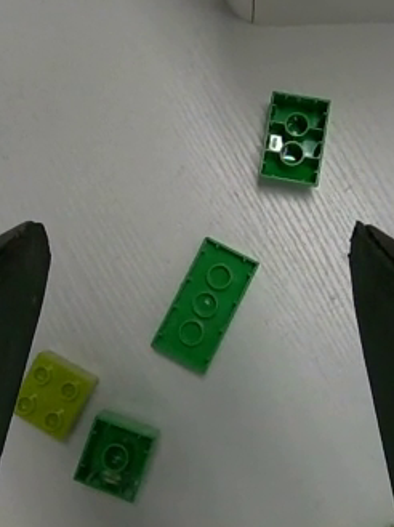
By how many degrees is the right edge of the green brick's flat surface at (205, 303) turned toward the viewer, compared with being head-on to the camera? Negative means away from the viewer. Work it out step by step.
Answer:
Normal (right, down, forward): x=-0.12, y=-0.09, z=-0.99
Result: 6
